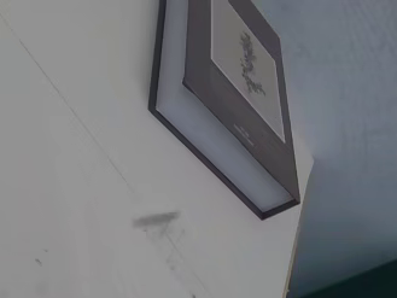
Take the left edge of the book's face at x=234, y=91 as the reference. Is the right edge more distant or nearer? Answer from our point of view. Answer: More distant
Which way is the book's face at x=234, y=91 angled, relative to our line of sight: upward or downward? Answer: Up
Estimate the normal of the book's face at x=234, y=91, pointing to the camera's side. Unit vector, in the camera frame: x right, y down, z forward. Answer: (0.79, -0.46, -0.40)
